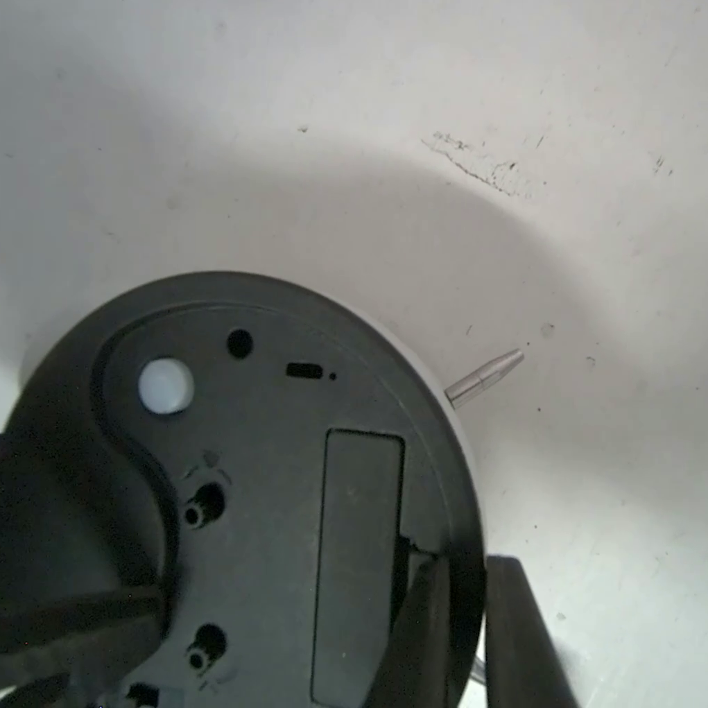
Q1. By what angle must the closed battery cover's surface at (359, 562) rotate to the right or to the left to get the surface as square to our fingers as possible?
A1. Turn it 10° to the right

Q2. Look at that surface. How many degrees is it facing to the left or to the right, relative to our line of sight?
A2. 17° to the left

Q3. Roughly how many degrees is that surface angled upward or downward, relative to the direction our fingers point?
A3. 30° upward

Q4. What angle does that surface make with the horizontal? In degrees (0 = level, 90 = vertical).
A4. 0°

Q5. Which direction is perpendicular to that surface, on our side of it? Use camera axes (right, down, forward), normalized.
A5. (-0.29, 0.04, -0.95)

